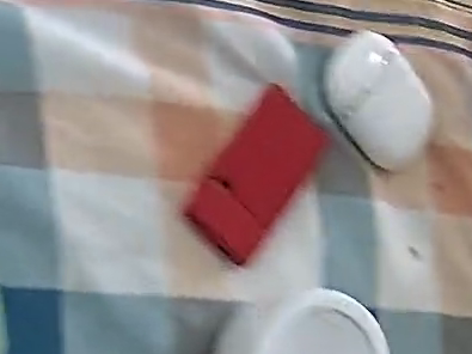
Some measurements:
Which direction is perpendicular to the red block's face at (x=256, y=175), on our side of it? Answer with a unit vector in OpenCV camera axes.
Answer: [0.43, -0.16, -0.89]
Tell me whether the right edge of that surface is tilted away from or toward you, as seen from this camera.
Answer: Away.
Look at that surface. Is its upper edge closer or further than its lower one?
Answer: Further.
